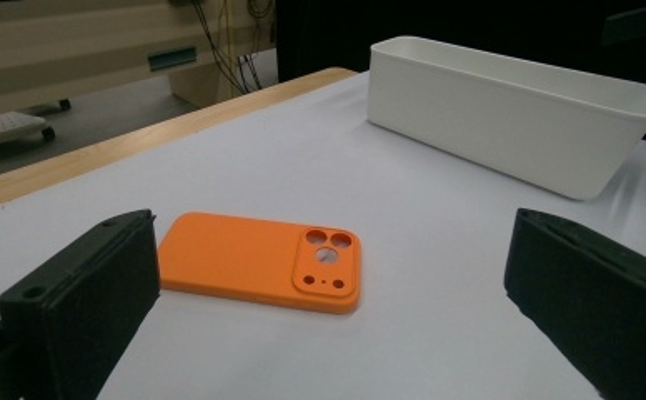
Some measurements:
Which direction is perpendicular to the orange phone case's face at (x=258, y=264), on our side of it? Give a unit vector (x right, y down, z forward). x=0.06, y=-0.79, z=-0.61
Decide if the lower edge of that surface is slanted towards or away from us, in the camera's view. Towards us
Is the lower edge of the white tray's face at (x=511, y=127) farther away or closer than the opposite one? Farther away
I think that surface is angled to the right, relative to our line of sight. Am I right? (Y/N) N
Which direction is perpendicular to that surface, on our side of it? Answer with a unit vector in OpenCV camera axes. x=-0.64, y=0.47, z=-0.61
